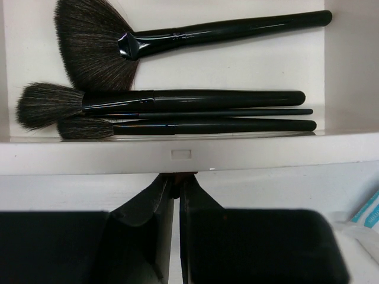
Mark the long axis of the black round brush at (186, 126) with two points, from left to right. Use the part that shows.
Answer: (57, 130) and (316, 123)
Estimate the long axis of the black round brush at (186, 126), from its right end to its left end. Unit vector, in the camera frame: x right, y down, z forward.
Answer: [-0.99, 0.04, -0.13]
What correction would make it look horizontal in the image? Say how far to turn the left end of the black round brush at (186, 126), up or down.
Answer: Turn it 2° up
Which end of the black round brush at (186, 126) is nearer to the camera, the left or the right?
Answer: The left end
